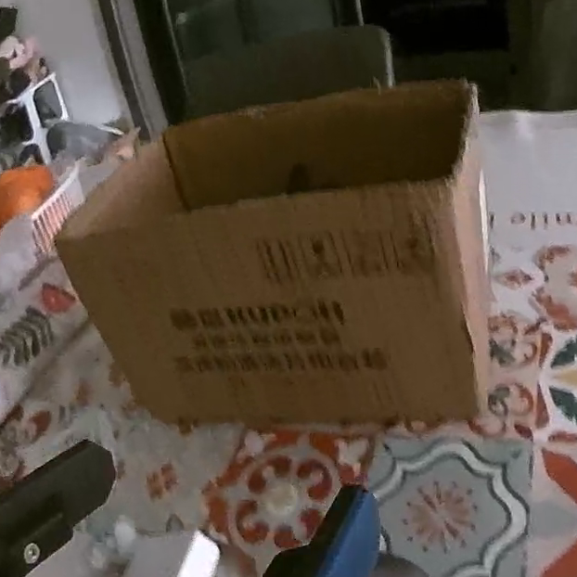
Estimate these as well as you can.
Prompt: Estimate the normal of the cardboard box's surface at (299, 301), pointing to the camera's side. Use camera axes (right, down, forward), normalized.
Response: (-0.28, 0.63, -0.72)

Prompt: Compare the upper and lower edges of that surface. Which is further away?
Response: Lower.

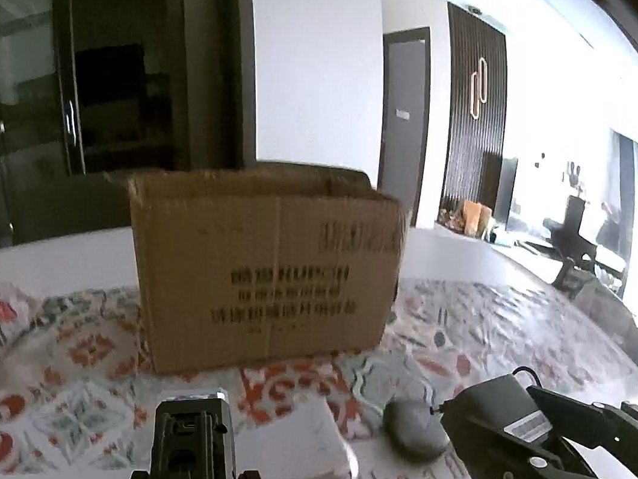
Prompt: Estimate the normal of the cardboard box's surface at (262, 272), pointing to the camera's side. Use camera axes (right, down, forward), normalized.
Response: (0.45, 0.33, -0.83)

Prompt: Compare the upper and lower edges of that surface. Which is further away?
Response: Lower.

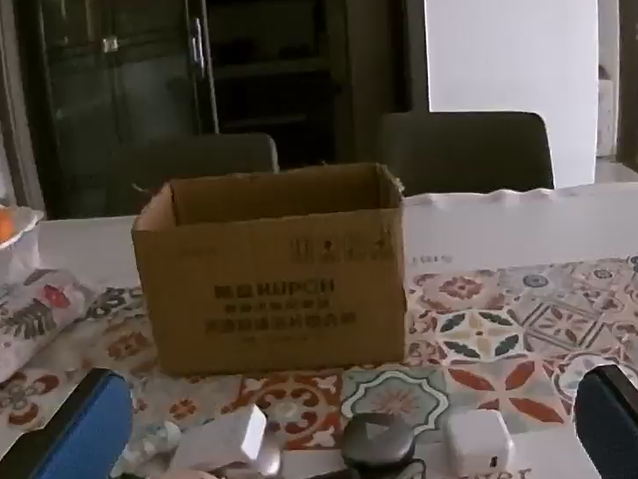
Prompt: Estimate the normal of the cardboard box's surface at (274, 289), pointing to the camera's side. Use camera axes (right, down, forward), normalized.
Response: (0.02, 0.40, -0.92)

